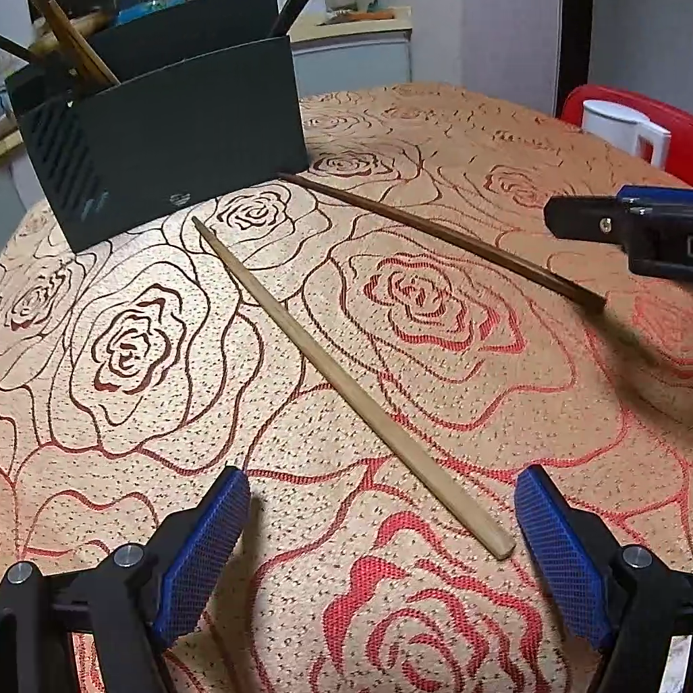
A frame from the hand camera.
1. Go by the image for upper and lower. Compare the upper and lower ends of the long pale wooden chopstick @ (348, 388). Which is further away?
upper
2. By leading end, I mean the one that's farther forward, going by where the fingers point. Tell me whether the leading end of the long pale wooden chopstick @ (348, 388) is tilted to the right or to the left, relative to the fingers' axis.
left
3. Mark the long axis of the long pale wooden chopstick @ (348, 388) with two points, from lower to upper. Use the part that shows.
(512, 552) and (192, 219)
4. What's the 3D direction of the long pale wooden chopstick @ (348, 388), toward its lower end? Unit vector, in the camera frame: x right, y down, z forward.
[0.57, 0.54, -0.61]
